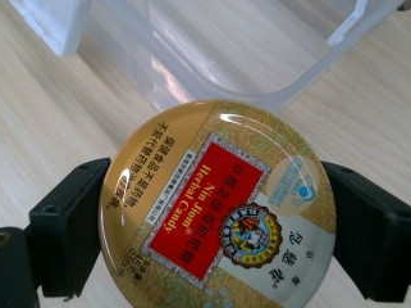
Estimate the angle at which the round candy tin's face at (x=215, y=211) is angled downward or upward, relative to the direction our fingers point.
28 degrees up
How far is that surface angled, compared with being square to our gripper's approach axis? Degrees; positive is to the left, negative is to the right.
1
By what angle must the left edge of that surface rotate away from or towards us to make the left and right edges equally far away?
Turn it 6 degrees away from us
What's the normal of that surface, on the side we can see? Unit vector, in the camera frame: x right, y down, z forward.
(0.07, -0.18, -0.98)
